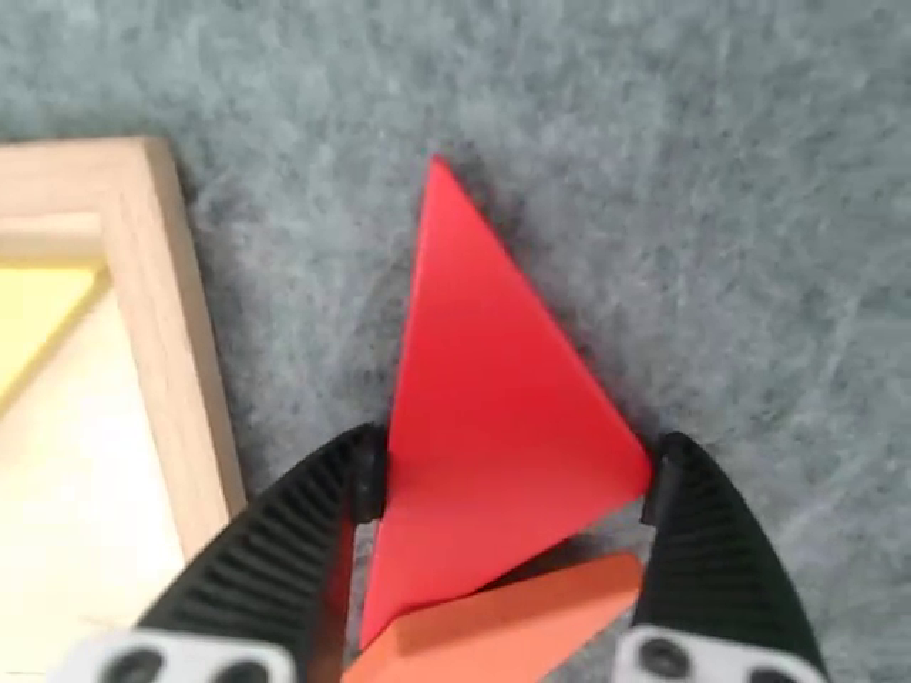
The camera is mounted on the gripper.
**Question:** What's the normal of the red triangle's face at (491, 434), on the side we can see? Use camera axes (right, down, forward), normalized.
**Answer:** (0.02, 0.39, -0.92)

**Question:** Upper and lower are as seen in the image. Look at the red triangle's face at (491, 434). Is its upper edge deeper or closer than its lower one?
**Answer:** Closer.

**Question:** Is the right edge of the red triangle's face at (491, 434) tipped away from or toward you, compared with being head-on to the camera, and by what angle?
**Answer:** 5° away.

